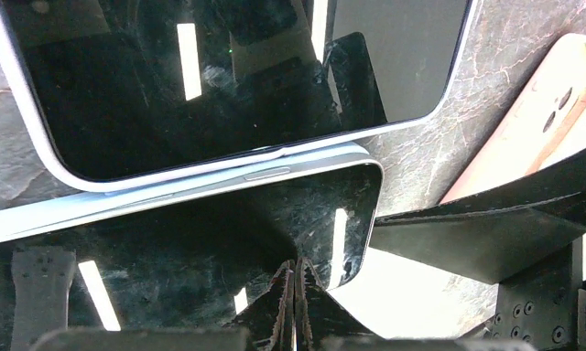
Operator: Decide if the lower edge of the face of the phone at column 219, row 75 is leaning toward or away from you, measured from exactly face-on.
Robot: Away.
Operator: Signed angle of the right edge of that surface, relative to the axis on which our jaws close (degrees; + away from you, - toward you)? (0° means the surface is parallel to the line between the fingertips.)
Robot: 32
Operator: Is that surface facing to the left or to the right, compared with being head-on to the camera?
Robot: Right.
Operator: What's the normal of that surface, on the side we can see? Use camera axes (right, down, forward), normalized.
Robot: (0.52, 0.42, -0.74)
